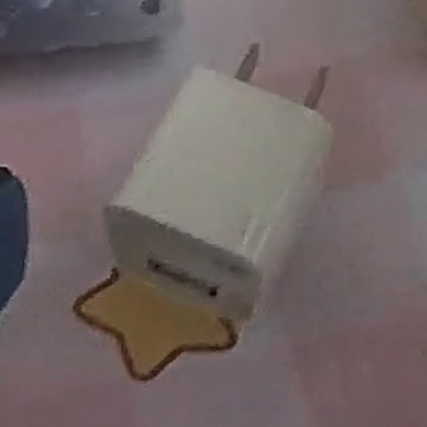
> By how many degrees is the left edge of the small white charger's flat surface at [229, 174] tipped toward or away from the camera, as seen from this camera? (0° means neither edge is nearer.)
toward the camera by 6°
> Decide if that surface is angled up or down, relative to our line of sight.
up
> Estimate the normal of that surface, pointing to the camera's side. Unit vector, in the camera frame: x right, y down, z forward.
[0.08, -0.44, -0.90]
